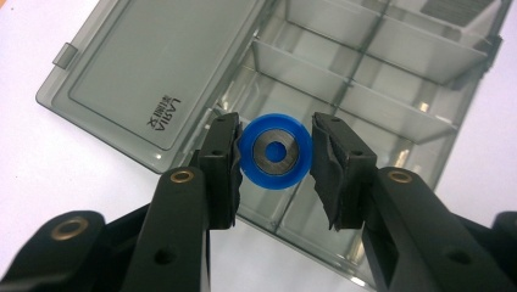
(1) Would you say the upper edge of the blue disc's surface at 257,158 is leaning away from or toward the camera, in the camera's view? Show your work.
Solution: Normal (right, down, forward): [-0.01, 0.13, -0.99]
Result: Toward.
